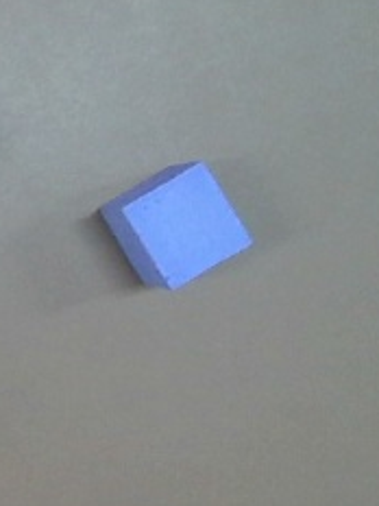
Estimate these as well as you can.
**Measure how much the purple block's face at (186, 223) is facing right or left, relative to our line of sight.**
18 degrees right.

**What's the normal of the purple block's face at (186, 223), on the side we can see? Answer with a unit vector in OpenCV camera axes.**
(0.31, 0.02, -0.95)

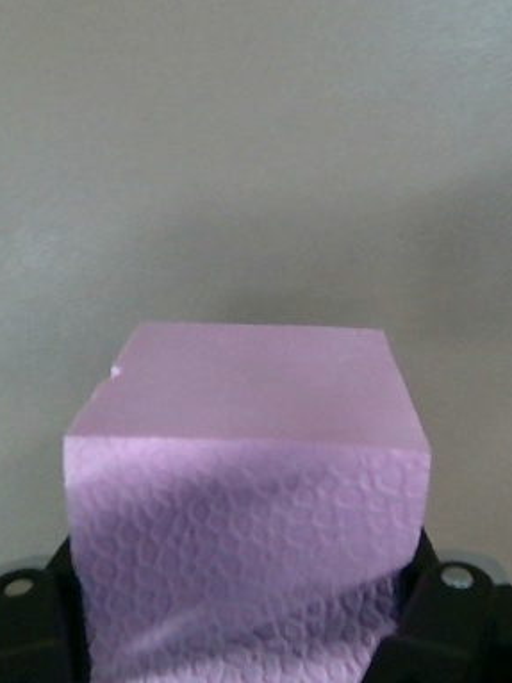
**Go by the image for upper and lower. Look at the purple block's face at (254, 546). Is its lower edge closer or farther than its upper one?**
Farther.

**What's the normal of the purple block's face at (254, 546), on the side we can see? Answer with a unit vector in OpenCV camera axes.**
(-0.04, 0.32, -0.95)

